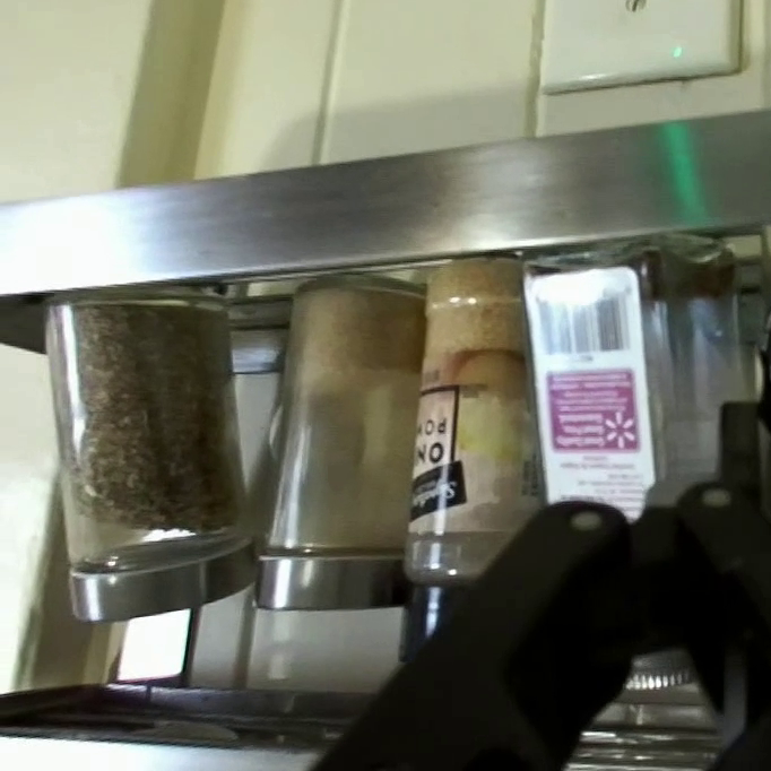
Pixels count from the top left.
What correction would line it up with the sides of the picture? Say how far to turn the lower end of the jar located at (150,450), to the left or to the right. Turn it to the left by 4 degrees
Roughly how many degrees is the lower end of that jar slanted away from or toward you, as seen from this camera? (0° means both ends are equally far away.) Away from me by 5 degrees
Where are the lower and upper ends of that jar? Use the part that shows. (163,612) and (138,289)
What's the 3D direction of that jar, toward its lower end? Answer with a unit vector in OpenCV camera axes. (0.06, 1.00, 0.04)
